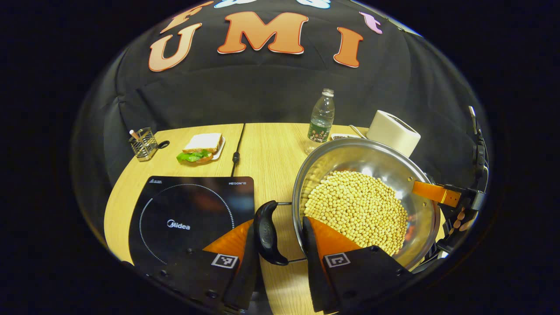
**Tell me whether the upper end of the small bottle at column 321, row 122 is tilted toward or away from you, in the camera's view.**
Toward.

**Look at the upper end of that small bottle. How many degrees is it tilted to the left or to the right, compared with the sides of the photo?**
Right by 17 degrees.

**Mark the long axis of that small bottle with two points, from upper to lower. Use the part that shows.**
column 330, row 89 and column 310, row 154

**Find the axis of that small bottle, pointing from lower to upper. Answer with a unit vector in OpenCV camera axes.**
[0.16, -0.85, -0.51]

